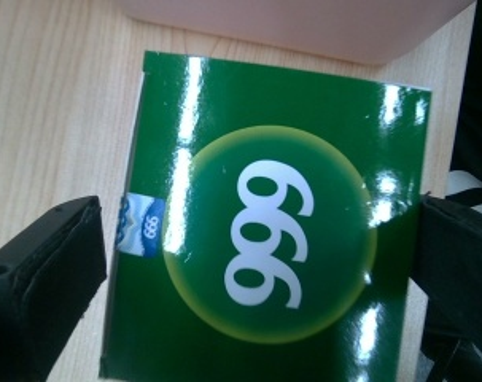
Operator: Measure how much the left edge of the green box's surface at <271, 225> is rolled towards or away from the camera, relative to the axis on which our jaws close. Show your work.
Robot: Normal (right, down, forward): x=0.07, y=-0.01, z=-1.00
Line between the fingertips: x=1.00, y=0.00, z=0.06
Result: 1 degree towards
